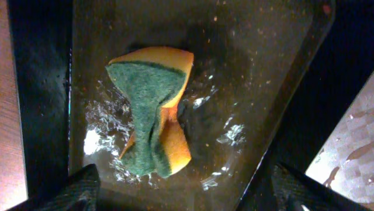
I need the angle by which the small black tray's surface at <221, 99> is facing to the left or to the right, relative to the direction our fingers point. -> Left by 4 degrees
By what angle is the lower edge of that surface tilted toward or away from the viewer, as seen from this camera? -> Away by 20 degrees
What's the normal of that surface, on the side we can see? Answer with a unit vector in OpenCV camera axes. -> [-0.07, 0.38, -0.92]
